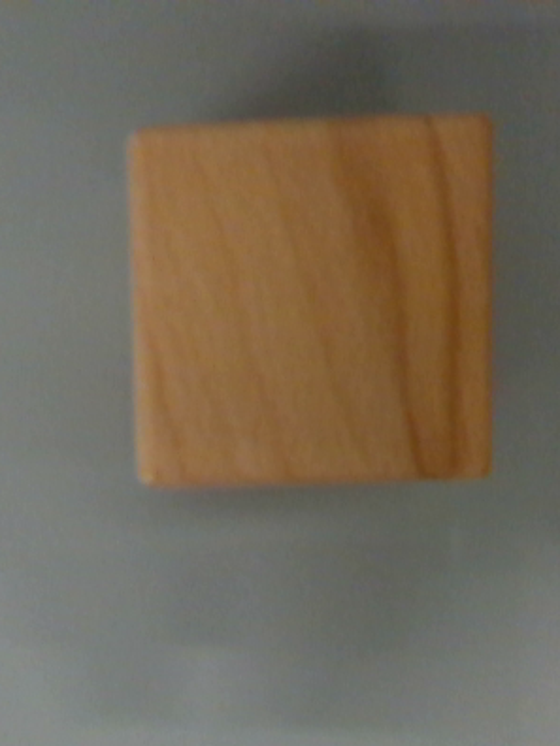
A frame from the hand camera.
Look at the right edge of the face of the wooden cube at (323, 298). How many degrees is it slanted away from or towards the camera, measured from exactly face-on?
7 degrees away
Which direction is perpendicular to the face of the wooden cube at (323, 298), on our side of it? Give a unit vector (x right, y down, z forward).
[0.09, 0.02, -1.00]
